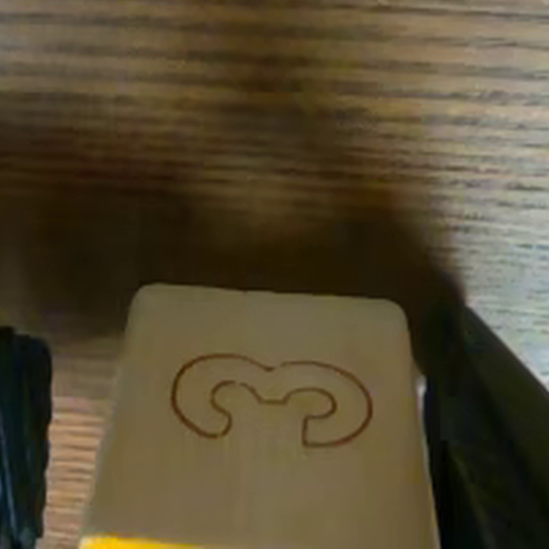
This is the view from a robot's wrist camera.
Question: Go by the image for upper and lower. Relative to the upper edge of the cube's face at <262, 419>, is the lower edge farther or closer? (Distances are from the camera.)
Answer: closer

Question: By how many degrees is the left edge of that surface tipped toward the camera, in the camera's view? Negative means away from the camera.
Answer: 3

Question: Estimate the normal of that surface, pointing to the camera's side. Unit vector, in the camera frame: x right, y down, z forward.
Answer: [0.04, -0.69, -0.72]

